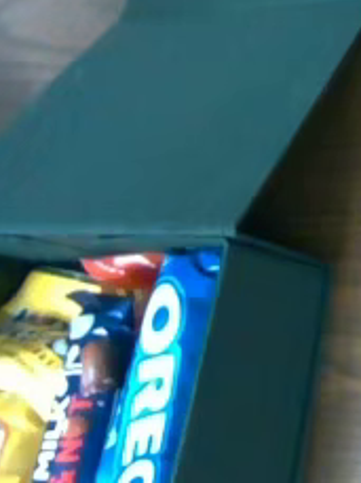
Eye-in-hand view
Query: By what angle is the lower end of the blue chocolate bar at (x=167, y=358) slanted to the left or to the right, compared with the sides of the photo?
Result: 15° left.
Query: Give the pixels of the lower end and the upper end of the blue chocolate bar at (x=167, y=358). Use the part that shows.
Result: (x=133, y=482) and (x=196, y=249)
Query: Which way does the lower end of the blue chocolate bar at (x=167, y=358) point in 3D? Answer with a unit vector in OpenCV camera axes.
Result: [-0.20, 0.95, -0.22]
